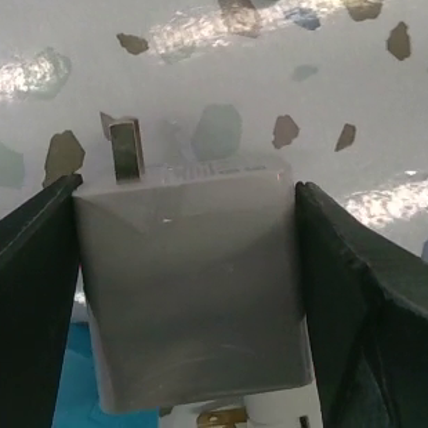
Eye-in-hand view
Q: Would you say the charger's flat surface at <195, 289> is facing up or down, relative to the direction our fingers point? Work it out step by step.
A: Normal (right, down, forward): (0.01, 0.26, -0.96)
Fingers: (0.00, -0.87, 0.50)
Result: Up
